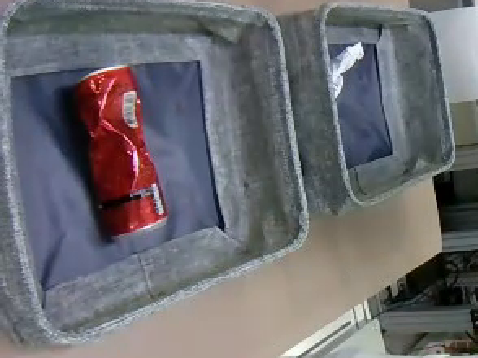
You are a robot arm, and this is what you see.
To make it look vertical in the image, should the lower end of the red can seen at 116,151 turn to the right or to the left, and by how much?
Turn it left by 12°
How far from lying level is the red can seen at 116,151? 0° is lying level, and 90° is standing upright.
1°
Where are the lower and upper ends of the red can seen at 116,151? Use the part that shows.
137,233 and 101,69
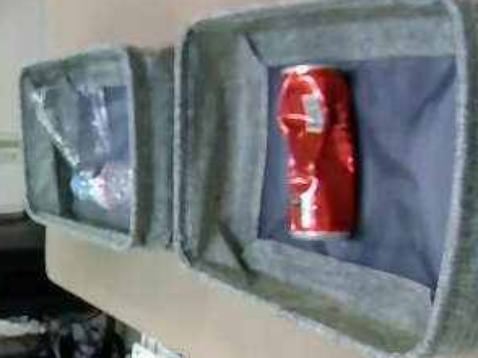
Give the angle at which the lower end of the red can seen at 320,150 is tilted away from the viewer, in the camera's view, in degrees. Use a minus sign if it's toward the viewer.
-7
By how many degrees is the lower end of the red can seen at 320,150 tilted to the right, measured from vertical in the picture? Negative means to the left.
7
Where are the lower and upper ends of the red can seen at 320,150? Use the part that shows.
328,237 and 307,64
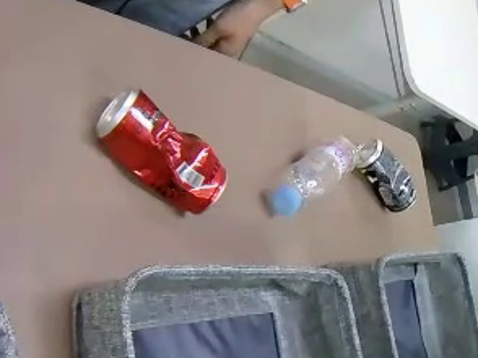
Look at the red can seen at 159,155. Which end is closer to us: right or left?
Left
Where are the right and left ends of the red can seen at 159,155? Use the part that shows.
217,200 and 103,110
